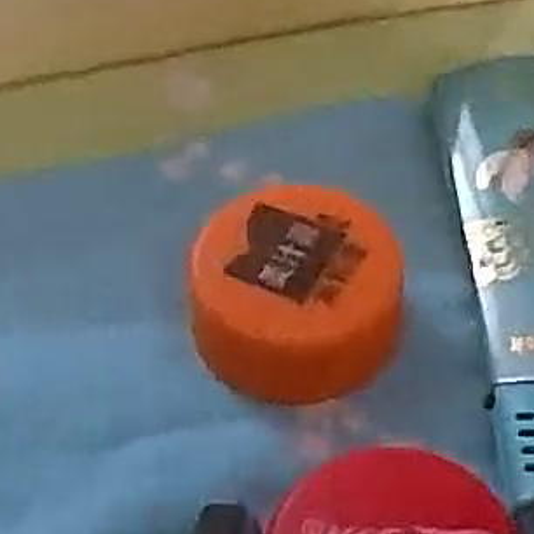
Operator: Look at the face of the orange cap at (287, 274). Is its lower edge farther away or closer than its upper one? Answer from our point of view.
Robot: closer
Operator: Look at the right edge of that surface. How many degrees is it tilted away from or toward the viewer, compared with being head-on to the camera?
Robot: 1 degree toward
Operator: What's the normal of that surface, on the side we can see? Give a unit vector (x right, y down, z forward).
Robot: x=-0.03, y=-0.61, z=-0.79
